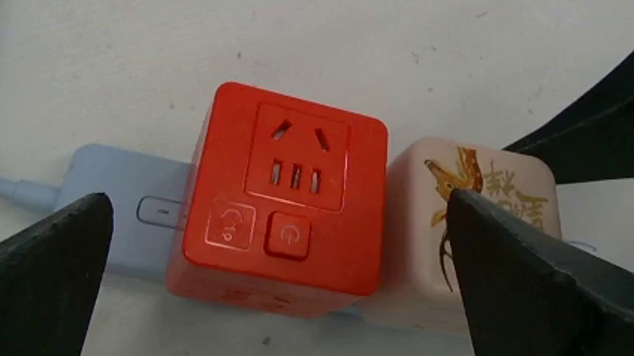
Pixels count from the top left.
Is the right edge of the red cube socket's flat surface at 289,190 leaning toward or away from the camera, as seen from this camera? away from the camera
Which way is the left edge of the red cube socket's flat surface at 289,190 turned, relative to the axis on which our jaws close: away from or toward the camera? toward the camera
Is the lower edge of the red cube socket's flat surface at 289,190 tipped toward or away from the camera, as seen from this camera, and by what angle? 16° toward the camera
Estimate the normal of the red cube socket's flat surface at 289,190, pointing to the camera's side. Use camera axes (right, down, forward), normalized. (0.33, -0.28, -0.90)
